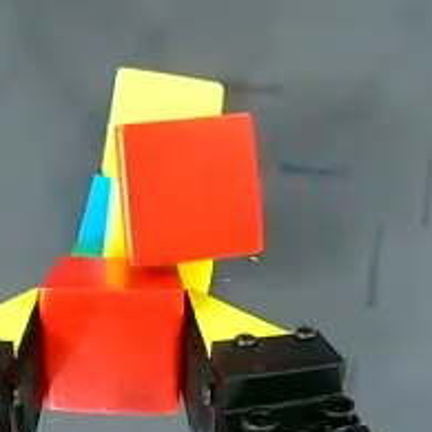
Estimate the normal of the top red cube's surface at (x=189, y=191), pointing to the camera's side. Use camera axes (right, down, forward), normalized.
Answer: (0.22, 0.12, -0.97)
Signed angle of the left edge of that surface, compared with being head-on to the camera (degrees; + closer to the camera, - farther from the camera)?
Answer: 9
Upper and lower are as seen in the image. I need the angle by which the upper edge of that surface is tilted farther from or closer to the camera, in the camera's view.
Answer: Closer by 4°
